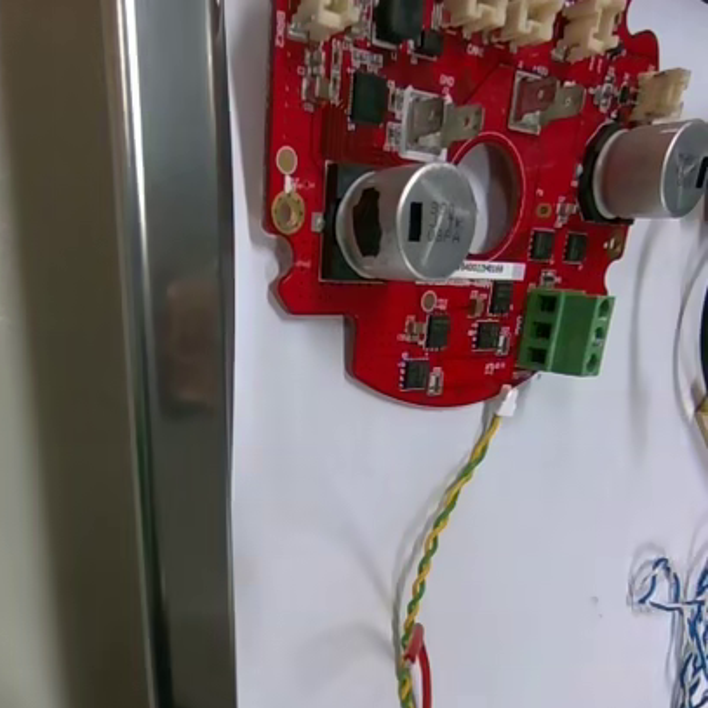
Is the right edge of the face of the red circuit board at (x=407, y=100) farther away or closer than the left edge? farther away
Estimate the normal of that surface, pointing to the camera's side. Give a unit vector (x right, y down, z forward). x=0.64, y=0.04, z=-0.77
